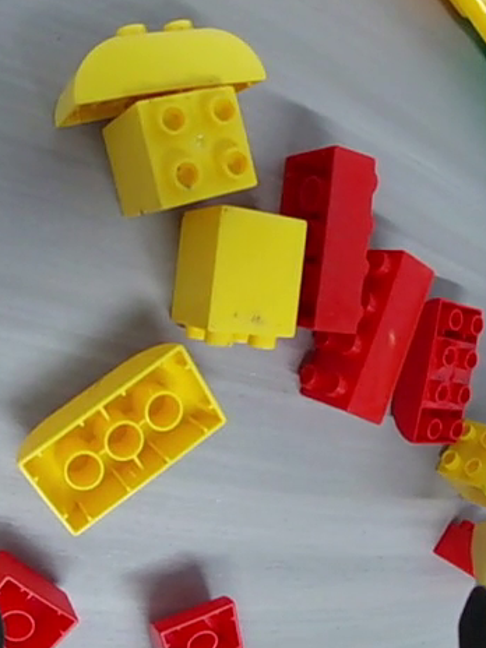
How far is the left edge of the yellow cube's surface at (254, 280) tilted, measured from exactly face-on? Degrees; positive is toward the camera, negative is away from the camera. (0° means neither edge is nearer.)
27
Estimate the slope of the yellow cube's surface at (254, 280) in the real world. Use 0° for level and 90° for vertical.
4°
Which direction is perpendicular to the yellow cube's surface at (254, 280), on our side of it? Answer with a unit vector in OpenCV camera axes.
(0.44, 0.10, -0.89)
